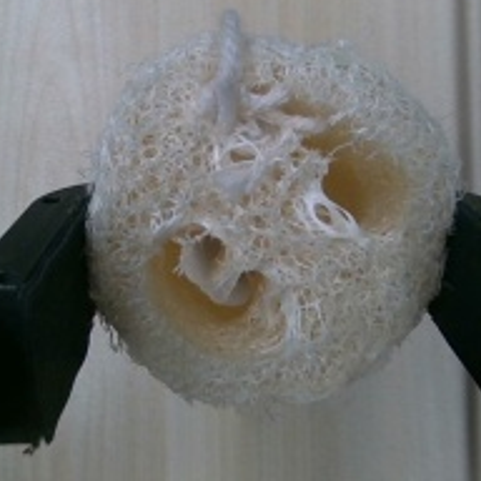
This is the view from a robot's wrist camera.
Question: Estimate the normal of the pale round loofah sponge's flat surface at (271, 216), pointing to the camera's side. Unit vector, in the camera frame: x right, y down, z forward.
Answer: [0.05, 0.22, -0.97]

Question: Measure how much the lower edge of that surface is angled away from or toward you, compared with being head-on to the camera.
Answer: 10 deg away from me.

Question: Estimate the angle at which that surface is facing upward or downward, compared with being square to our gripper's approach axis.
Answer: 12 deg upward.

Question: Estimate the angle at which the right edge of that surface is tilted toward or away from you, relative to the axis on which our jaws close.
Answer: 1 deg toward me.

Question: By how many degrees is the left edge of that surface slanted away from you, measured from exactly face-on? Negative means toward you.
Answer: -6

